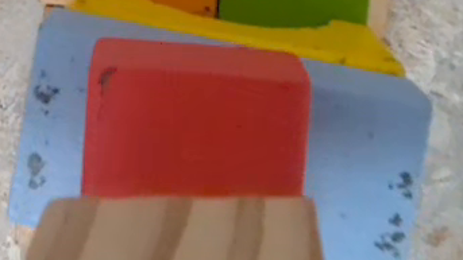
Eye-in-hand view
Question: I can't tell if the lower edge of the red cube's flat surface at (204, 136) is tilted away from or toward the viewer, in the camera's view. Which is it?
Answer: away from the viewer

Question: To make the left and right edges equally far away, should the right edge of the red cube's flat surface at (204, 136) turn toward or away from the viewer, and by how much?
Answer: turn it 3 degrees toward the viewer

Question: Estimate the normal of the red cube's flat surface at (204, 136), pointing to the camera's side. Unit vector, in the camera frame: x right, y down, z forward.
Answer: [0.07, 0.28, -0.96]

